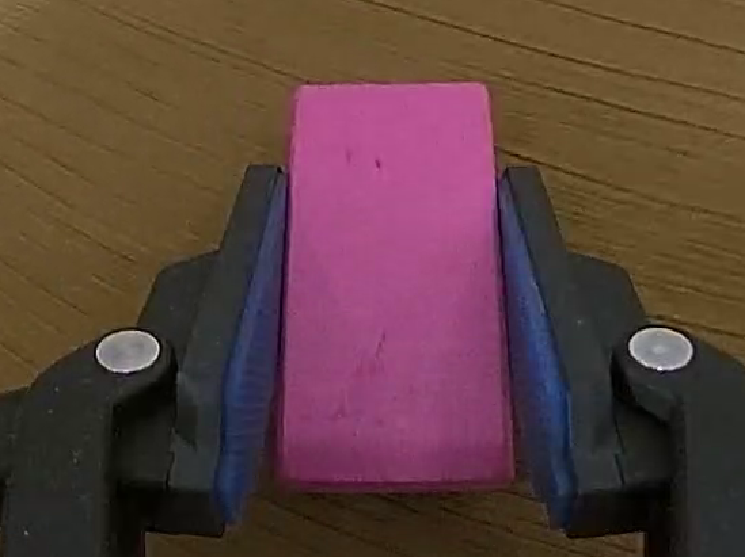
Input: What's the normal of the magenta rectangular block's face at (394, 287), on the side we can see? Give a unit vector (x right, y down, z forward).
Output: x=-0.03, y=-0.33, z=-0.95
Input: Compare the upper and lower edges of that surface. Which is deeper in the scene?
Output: Upper.
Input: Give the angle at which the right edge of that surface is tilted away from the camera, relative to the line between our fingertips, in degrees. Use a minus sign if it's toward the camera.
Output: 0
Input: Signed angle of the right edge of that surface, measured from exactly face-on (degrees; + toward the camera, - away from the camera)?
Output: 0
